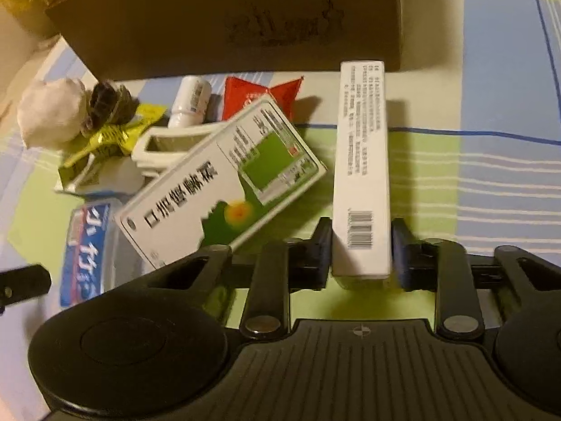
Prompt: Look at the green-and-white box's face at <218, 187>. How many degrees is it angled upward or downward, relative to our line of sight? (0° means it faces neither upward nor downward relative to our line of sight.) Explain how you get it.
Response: Normal (right, down, forward): (0.08, 0.09, -0.99)
Result: down by 2°

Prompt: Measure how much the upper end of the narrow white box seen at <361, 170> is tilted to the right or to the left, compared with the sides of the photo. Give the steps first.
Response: Ends: upper <360, 60>; lower <361, 279>
Result: 0°

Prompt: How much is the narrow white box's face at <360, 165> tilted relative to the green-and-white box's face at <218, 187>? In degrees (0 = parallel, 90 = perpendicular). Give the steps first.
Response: Normal (right, down, forward): (-0.28, -0.38, -0.88)
Other normal: (0.08, 0.09, -0.99)
Result: 35°

